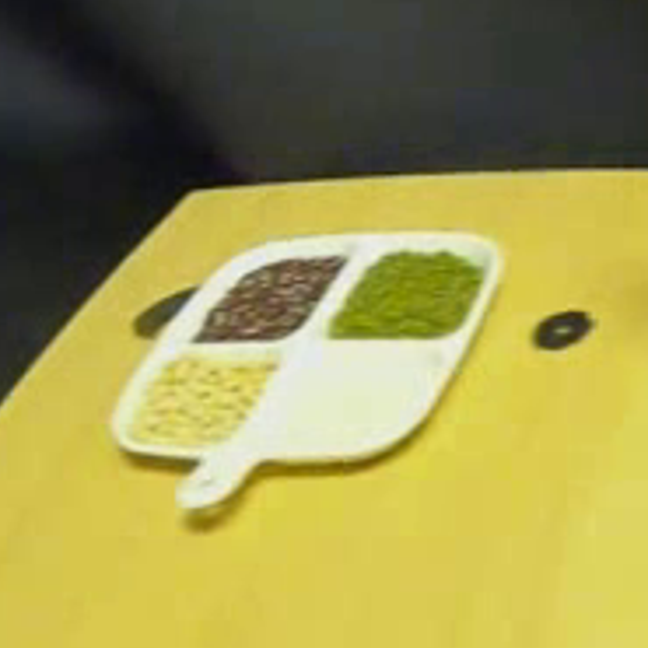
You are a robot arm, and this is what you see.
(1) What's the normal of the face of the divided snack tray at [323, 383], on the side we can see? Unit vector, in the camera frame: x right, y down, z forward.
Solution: x=-0.27, y=-0.79, z=-0.55
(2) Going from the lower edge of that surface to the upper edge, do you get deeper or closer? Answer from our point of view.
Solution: deeper
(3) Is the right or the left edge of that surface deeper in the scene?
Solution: left
